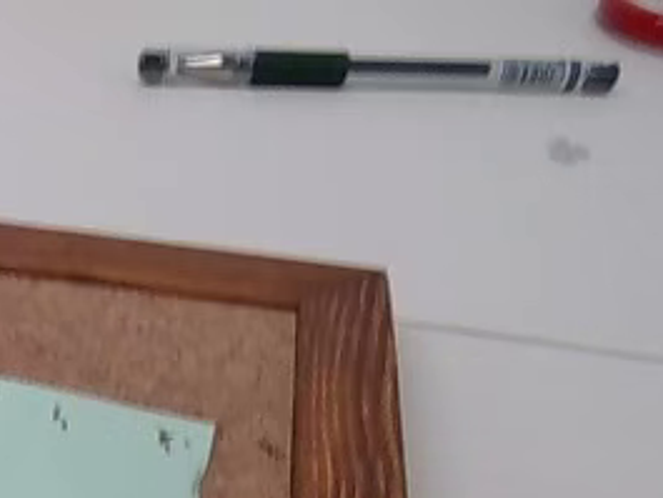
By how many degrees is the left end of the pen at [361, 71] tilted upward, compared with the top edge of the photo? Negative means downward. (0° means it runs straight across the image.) 2
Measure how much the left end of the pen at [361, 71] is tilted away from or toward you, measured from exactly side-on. Toward by 20 degrees.
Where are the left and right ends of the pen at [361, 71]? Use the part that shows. [139, 64] and [617, 78]
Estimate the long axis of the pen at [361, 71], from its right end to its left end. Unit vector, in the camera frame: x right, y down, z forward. x=-0.94, y=-0.09, z=-0.34
